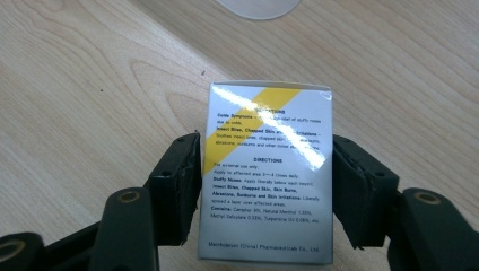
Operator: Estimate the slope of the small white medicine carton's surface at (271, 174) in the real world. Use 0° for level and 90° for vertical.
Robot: 1°
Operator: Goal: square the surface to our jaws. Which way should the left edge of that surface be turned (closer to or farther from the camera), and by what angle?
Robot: 0°
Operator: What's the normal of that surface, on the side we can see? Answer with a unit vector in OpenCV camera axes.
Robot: (0.00, -0.14, -0.99)
